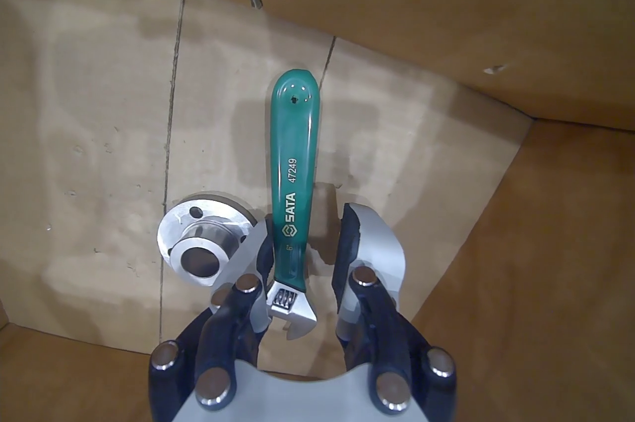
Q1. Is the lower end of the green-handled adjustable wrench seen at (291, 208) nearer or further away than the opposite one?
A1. further away

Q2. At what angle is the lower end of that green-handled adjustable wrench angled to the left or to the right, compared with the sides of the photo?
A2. 3 degrees left

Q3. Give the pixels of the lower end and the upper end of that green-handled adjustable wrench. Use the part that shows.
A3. (284, 339) and (298, 69)

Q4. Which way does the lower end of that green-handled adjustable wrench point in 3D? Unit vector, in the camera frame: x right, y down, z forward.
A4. [-0.09, 0.94, 0.33]

